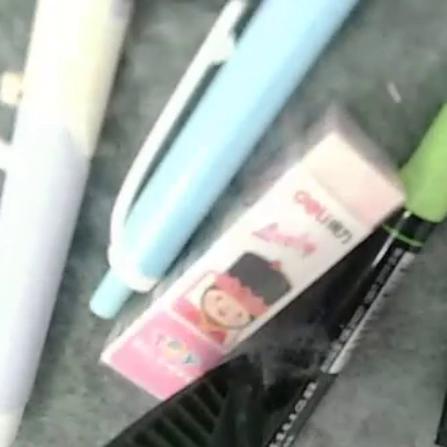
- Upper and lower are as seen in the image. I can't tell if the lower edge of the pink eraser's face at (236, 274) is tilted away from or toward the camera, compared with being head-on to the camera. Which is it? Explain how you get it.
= Normal (right, down, forward): x=-0.15, y=0.48, z=-0.87
Result: away from the camera
